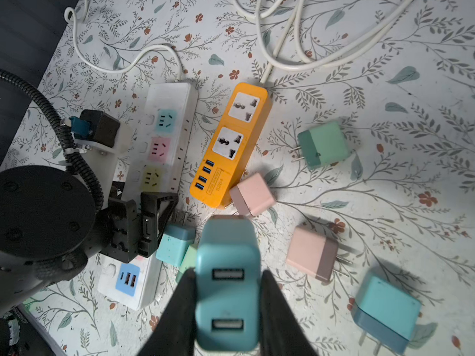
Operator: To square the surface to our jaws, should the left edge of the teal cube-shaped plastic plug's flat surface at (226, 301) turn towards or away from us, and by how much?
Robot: turn it away from us by 2°
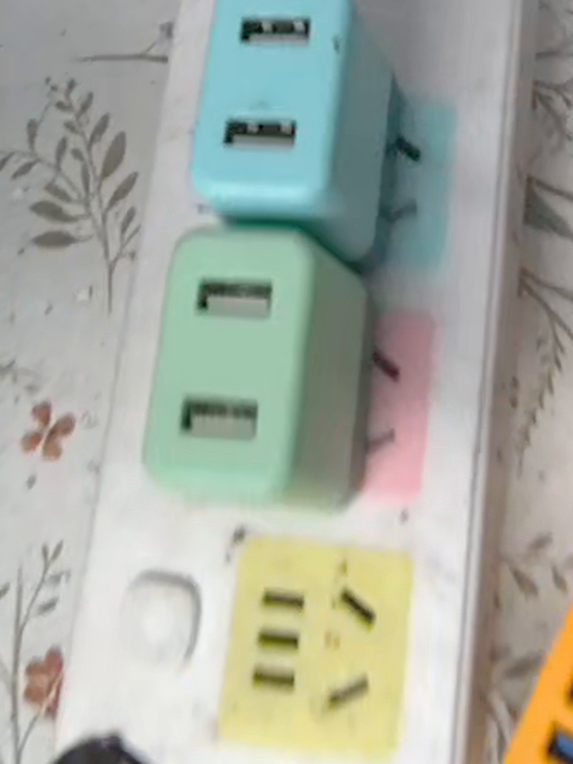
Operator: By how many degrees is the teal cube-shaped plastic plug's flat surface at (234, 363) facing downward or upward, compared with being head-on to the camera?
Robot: up by 9°
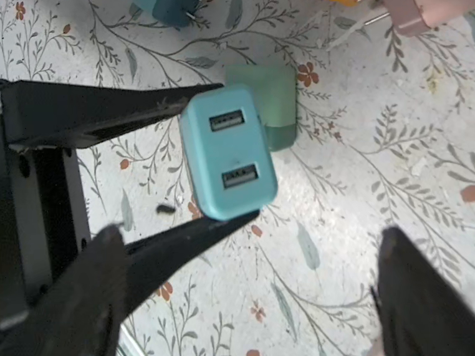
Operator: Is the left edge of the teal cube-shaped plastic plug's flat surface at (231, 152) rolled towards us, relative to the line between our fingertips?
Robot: yep
